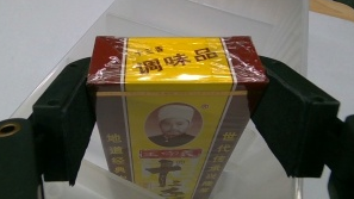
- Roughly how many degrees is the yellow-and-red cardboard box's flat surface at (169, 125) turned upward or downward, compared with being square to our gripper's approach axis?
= Downward by 24°
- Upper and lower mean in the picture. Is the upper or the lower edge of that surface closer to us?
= The upper edge
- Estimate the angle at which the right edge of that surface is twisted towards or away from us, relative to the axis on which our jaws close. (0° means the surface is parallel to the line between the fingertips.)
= Away from us by 1°
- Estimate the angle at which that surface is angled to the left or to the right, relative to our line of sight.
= To the right by 7°
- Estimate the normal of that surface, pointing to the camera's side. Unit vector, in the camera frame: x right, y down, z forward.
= (0.09, 0.78, -0.62)
